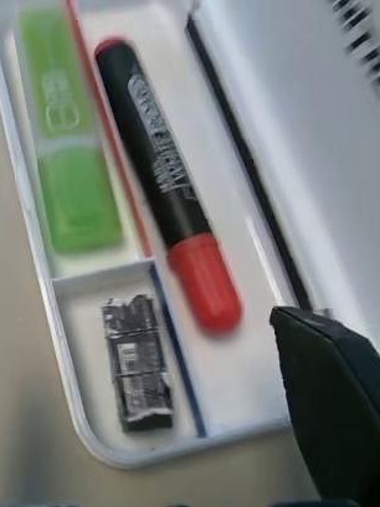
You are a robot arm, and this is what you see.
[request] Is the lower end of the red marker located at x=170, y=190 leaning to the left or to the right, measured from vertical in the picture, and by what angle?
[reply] 21° to the right.
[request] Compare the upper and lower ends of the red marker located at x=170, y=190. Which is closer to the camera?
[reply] The lower end.
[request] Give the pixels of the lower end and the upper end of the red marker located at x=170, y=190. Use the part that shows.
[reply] x=225, y=332 and x=110, y=38
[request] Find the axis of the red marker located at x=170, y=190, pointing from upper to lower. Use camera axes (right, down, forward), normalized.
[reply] (0.34, 0.88, -0.32)
